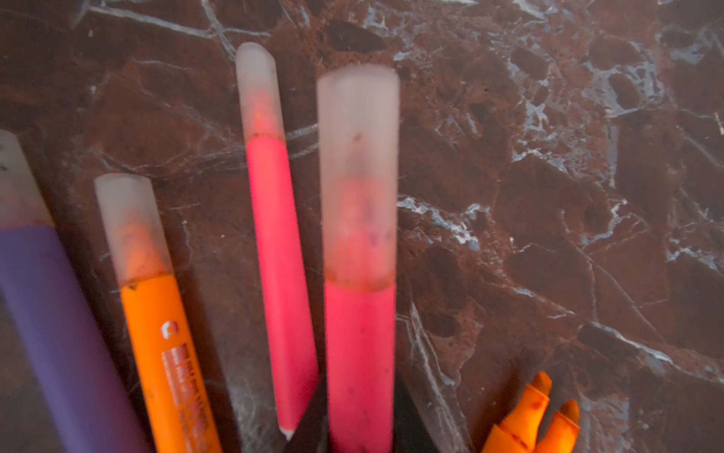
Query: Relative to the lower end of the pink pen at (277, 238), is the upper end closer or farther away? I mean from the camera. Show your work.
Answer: Ends: upper (251, 42); lower (304, 433)
Axis, lower to upper (right, down, forward): (-0.18, -0.98, 0.12)
Result: farther away
